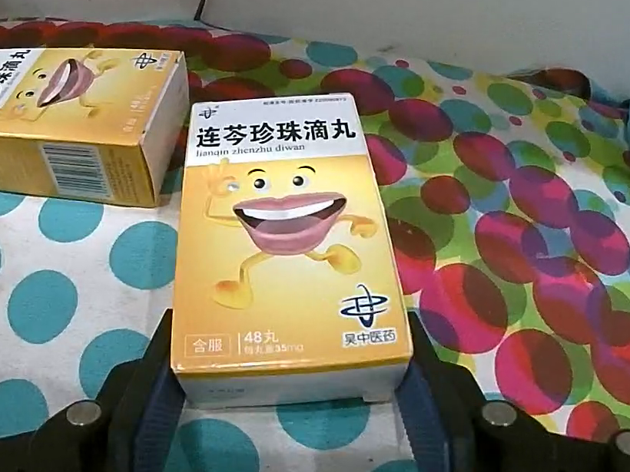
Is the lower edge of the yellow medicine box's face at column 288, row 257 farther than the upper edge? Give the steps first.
Normal (right, down, forward): [0.06, -0.56, -0.83]
Result: No

